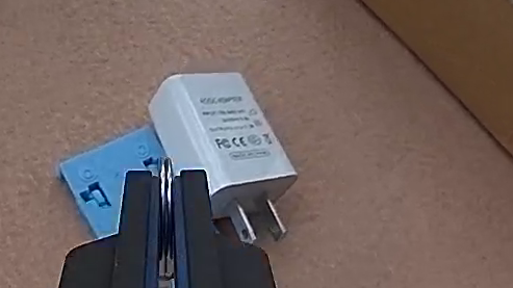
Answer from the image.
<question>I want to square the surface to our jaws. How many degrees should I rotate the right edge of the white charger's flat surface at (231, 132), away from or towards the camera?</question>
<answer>turn it towards the camera by 22 deg</answer>
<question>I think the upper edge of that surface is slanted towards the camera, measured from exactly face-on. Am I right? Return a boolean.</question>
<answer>false</answer>
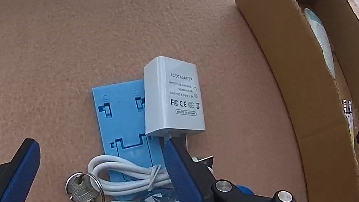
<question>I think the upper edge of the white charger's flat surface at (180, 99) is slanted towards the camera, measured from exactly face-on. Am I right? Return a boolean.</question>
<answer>false</answer>
